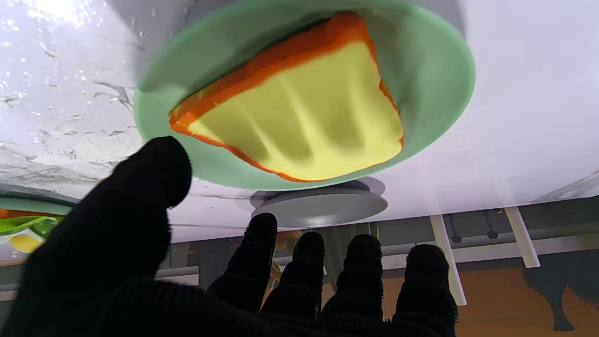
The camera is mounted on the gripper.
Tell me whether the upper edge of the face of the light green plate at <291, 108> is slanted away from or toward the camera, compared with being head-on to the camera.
toward
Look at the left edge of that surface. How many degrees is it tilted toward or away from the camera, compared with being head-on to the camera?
1° toward
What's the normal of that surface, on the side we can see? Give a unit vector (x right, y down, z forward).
x=0.03, y=0.91, z=-0.42
